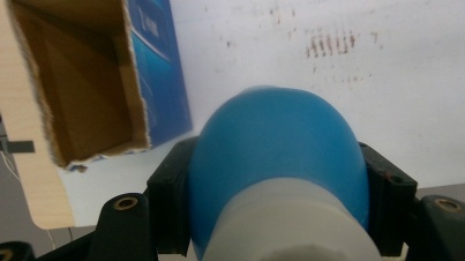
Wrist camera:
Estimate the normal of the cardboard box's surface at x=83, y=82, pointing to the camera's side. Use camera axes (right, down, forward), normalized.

x=0.99, y=-0.14, z=-0.07

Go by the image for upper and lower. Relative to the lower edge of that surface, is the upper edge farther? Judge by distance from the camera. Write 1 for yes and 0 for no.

1

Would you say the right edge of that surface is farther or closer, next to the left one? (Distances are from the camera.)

Farther.

